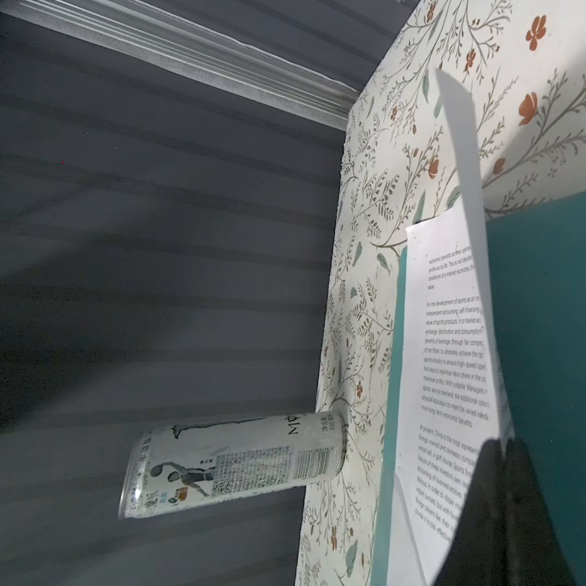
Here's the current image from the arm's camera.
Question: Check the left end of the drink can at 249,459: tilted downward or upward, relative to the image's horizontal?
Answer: downward

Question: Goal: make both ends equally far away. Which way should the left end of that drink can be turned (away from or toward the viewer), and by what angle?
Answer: turn it away from the viewer by 7°

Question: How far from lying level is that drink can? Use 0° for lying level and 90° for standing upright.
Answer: 89°

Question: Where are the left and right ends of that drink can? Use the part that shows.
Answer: 124,479 and 346,443

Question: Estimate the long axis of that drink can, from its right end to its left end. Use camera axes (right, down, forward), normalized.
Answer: x=-0.98, y=-0.10, z=-0.16

